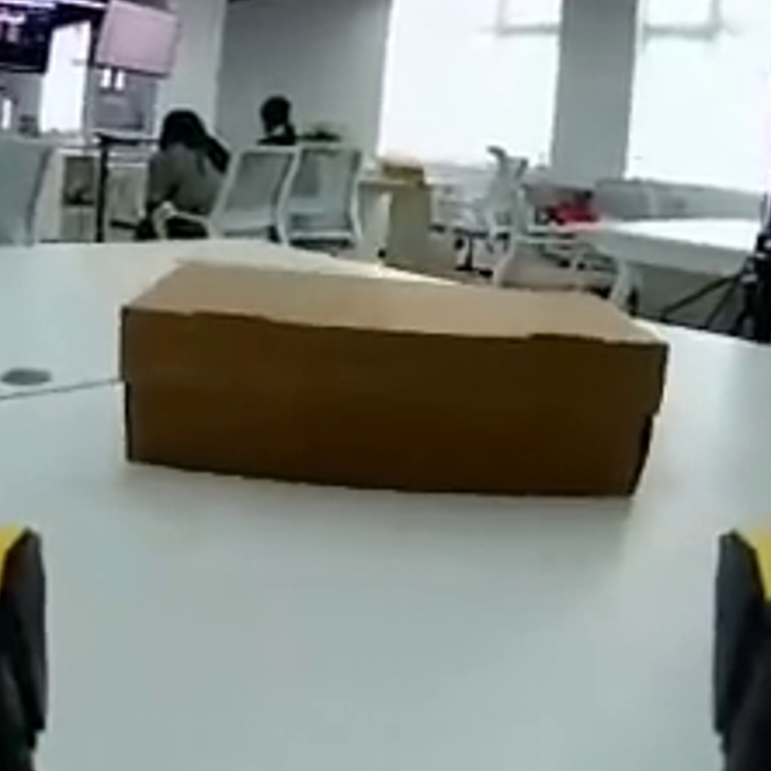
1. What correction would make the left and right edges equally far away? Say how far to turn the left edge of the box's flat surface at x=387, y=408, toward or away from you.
turn it away from me by 1 deg
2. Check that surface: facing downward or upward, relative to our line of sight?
down
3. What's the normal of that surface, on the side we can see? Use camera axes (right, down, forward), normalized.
x=0.02, y=0.37, z=-0.93
